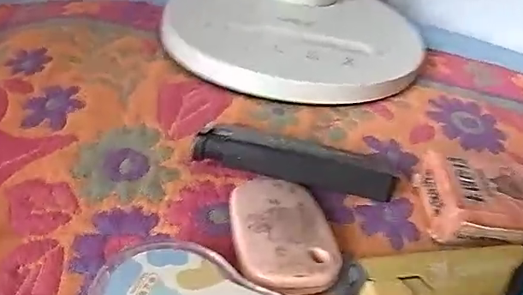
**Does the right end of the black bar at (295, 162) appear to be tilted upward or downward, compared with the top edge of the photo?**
Down

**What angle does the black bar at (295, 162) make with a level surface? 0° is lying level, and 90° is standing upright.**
1 degree

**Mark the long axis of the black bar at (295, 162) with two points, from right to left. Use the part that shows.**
(396, 189) and (194, 139)

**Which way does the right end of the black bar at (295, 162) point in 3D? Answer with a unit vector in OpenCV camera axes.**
x=0.96, y=0.25, z=-0.08

